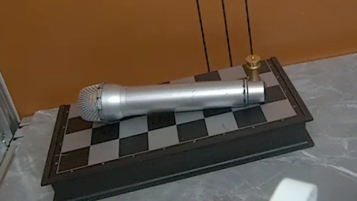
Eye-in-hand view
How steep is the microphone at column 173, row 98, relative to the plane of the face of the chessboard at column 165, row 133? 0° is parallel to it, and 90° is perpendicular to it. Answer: 4°
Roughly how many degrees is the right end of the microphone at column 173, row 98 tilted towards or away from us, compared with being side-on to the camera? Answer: 9° towards
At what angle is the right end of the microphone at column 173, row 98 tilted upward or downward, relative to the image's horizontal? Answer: 4° up
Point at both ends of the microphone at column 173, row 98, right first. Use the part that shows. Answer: column 264, row 92 and column 76, row 104
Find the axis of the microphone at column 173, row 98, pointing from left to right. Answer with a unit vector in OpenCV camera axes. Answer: x=0.99, y=-0.06, z=-0.14
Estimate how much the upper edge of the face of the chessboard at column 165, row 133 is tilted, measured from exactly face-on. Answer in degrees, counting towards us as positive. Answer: -53
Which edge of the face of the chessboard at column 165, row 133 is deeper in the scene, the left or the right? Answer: Left
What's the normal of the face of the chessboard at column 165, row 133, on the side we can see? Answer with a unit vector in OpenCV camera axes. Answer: x=-0.20, y=-0.82, z=-0.53
